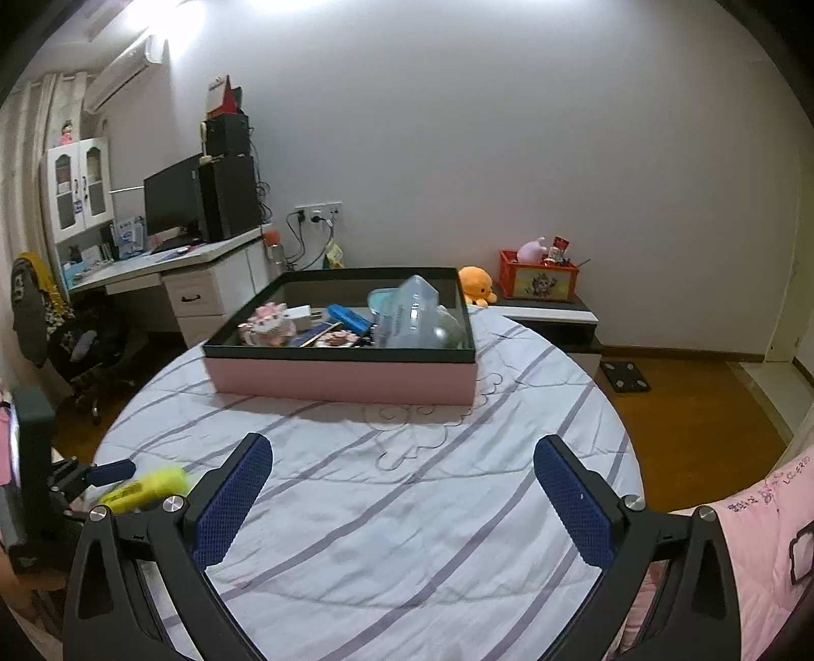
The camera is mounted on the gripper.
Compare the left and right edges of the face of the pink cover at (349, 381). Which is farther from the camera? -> The left edge.
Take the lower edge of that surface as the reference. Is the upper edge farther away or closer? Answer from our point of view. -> Closer.
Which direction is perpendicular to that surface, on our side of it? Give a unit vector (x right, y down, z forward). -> (-0.08, 0.45, -0.89)
